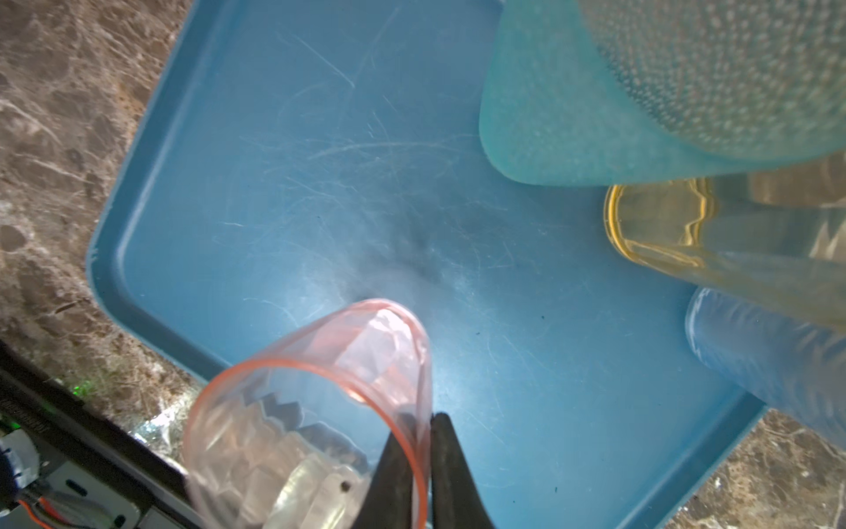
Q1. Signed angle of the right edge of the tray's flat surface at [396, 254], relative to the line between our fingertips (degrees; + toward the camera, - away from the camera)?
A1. 2

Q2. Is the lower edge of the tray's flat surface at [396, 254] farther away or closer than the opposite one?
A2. farther away

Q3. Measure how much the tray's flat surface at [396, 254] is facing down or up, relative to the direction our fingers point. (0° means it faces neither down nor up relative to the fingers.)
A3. 17 deg up

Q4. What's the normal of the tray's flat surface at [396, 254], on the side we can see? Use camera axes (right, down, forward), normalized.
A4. (-0.02, 0.18, -0.98)

